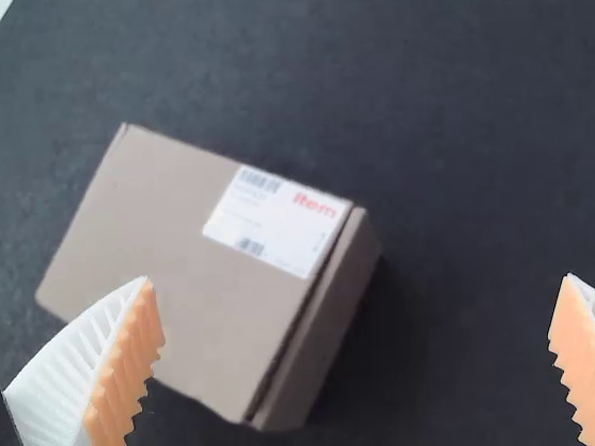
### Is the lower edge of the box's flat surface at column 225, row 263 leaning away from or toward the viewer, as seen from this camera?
toward

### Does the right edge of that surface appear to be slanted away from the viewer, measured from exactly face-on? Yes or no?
no

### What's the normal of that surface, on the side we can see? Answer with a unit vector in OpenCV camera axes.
(-0.23, -0.38, -0.90)

